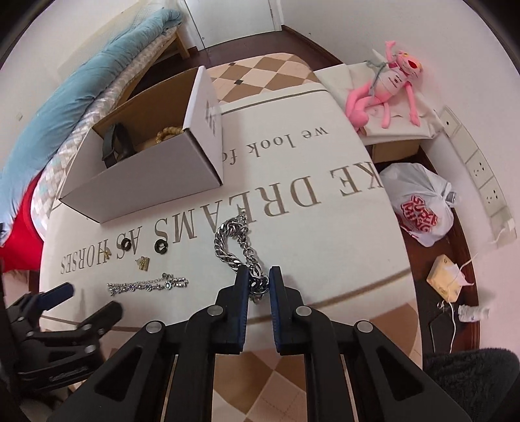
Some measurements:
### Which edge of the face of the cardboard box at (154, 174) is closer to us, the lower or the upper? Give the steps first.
Normal (right, down, forward): x=0.15, y=0.89, z=-0.43
Result: Upper

